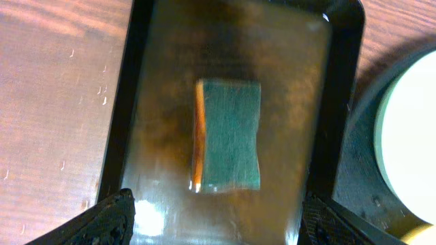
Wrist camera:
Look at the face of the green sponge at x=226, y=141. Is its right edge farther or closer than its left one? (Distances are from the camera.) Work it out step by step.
Normal (right, down, forward): x=0.15, y=0.02, z=-0.99
Result: Farther

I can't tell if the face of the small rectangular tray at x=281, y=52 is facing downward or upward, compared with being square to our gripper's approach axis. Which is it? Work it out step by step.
Normal (right, down, forward): x=0.17, y=0.03, z=-0.98
Fingers: x=0.01, y=-0.44, z=0.90
Result: Up

